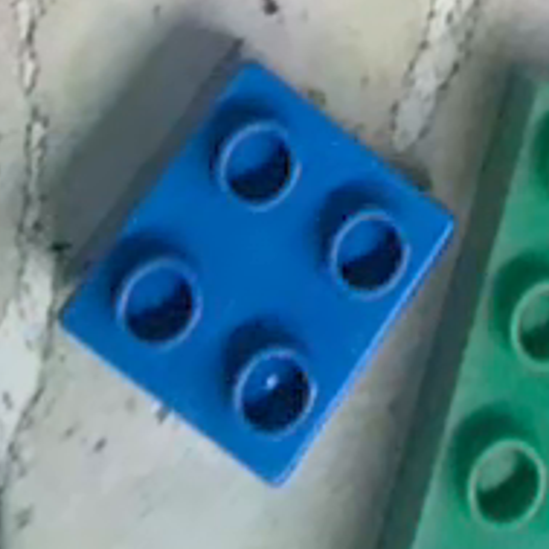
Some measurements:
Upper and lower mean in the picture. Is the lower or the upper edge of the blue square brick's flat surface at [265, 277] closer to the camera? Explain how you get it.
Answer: Normal (right, down, forward): (0.04, 0.24, -0.97)
Result: upper
